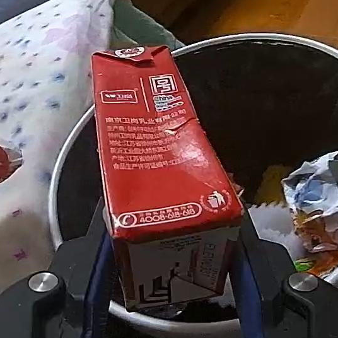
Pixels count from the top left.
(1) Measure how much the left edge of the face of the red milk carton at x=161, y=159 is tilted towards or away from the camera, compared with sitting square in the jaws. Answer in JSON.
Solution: {"direction": "away", "degrees": 4}
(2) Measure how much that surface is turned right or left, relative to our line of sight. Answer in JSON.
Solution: {"direction": "left", "degrees": 6}
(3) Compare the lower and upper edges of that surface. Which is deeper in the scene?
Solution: upper
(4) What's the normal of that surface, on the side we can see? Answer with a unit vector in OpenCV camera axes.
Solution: [-0.06, -0.69, -0.72]
